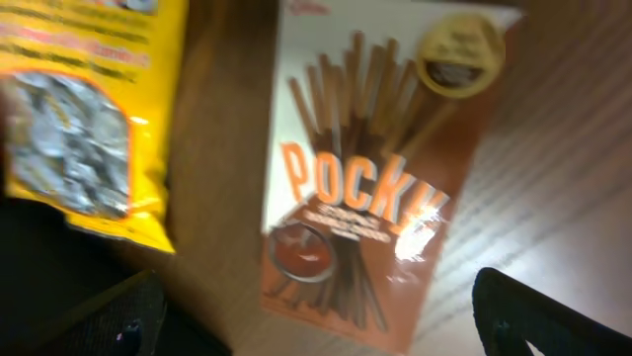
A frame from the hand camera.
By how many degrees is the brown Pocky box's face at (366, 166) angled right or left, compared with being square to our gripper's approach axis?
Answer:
Left by 17 degrees
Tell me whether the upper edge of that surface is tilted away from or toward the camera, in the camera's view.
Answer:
Toward the camera
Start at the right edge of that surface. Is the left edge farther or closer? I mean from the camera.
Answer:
Farther
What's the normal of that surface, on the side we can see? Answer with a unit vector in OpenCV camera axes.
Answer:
[-0.29, 0.34, -0.89]
